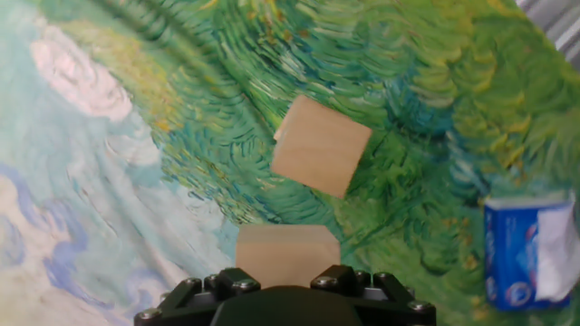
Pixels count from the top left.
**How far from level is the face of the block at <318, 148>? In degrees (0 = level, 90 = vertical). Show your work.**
Normal (right, down, forward): [0.00, 0.13, -0.99]
Up: [0.02, 0.13, -0.99]
Result: 1 deg

